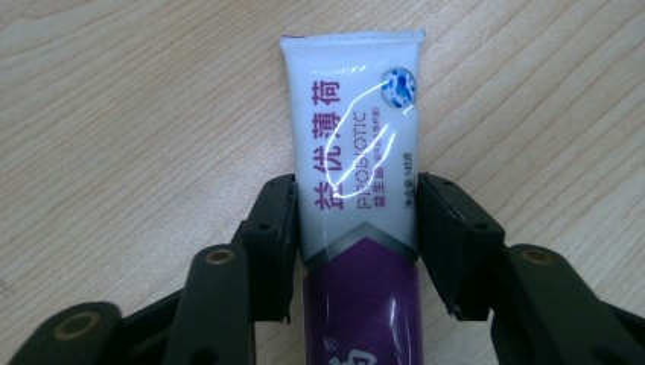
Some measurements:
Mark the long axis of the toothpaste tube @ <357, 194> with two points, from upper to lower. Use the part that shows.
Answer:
<345, 30> and <369, 364>
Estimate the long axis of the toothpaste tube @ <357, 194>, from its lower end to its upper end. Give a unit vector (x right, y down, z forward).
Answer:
[-0.06, -0.99, 0.12]
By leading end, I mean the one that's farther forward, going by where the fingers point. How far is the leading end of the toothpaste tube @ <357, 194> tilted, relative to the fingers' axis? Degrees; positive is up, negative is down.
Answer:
65
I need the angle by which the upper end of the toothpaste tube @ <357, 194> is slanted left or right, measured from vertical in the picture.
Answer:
left by 4°
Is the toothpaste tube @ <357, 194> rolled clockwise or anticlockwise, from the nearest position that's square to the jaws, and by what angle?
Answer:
anticlockwise by 4°
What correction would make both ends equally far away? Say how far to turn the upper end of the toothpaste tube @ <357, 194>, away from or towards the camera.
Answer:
turn it towards the camera by 6°
